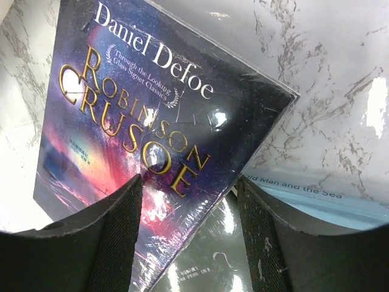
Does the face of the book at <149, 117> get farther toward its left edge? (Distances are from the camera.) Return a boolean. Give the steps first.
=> Normal (right, down, forward): x=-0.46, y=0.28, z=-0.84
Result: True
